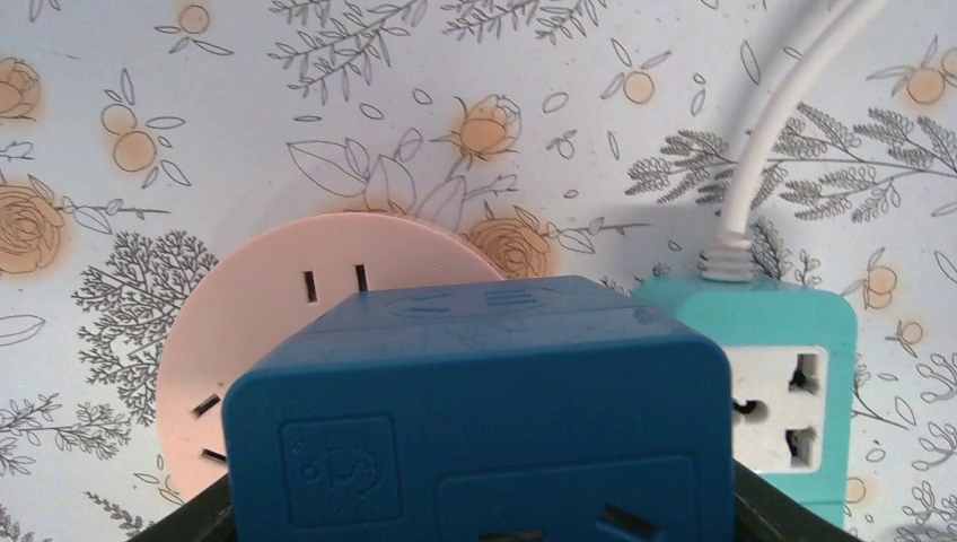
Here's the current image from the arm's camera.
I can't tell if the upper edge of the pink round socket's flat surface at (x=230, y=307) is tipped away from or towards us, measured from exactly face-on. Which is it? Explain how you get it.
Normal (right, down, forward): (-0.05, 0.08, -1.00)
Result: towards us

